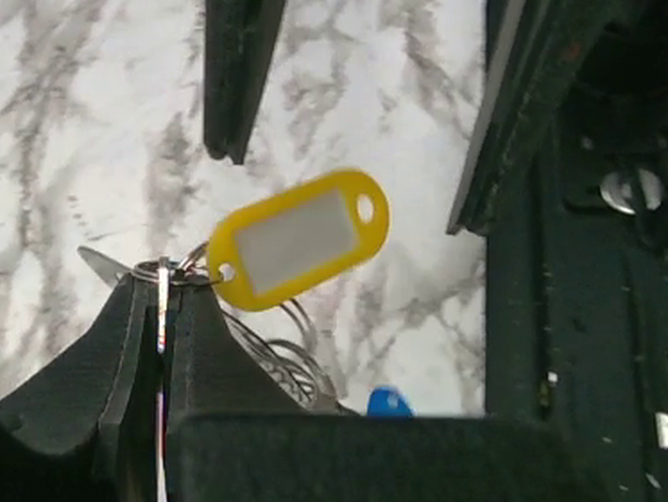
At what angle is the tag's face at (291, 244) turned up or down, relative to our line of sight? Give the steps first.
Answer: Normal (right, down, forward): (0.57, -0.08, -0.82)
Result: Up by 6°.
